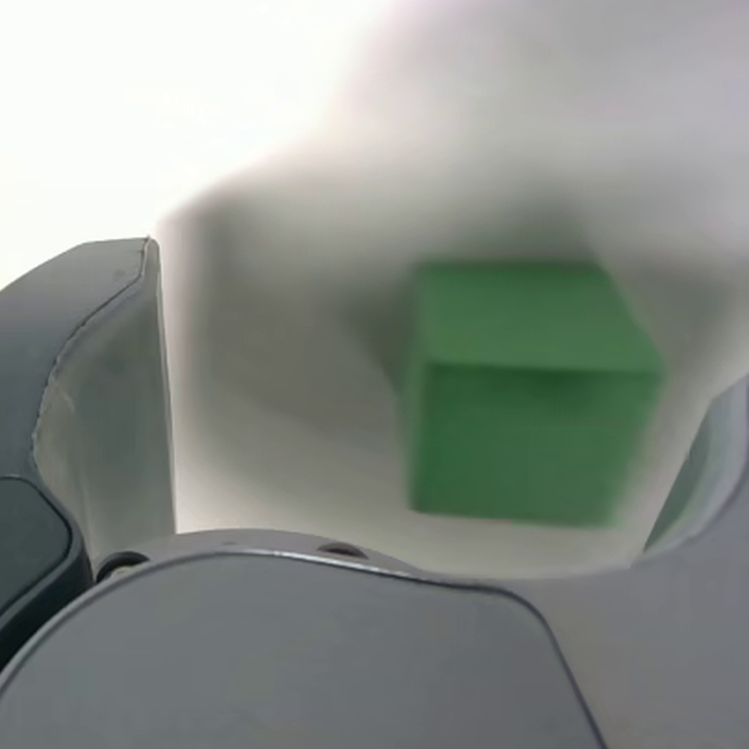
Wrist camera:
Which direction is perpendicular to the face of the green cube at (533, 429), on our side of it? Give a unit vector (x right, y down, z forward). (0.05, 0.54, -0.84)
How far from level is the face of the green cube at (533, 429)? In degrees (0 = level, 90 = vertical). 4 degrees
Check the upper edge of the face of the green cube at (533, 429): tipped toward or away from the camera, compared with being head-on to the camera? Toward the camera
